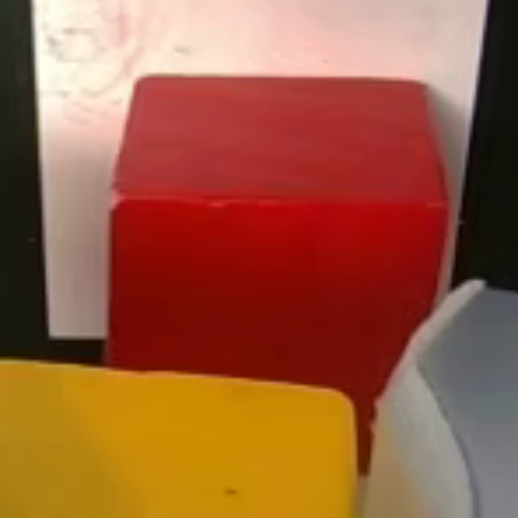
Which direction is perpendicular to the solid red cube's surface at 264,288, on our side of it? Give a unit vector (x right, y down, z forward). x=-0.01, y=0.46, z=-0.89
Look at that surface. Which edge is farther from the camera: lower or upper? lower
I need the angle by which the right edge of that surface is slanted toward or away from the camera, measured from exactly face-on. 0°
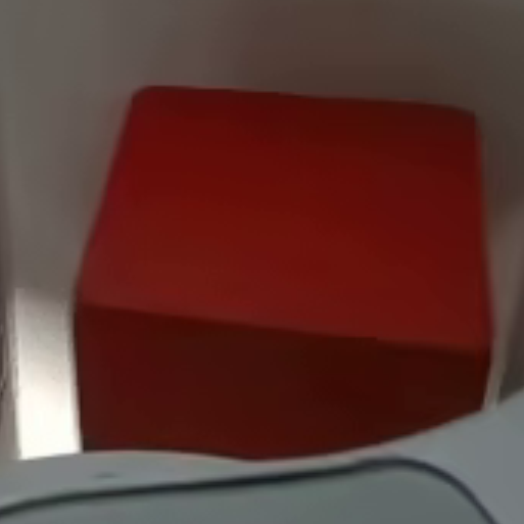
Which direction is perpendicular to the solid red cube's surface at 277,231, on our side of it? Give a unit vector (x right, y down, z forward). x=0.08, y=-0.78, z=-0.62
